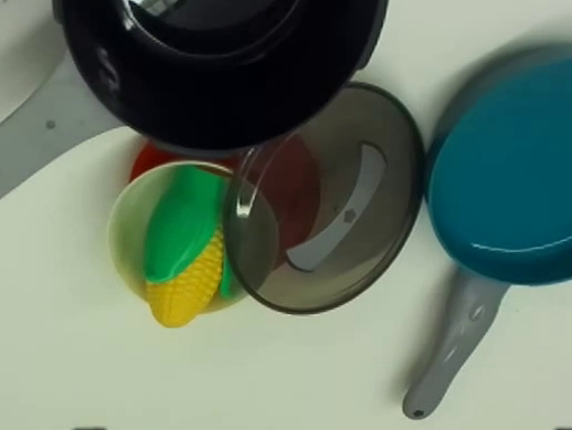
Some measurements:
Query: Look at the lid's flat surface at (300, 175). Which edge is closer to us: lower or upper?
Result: upper
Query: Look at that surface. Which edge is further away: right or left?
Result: right
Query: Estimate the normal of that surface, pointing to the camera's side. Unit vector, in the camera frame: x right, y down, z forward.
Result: [0.54, 0.23, -0.81]
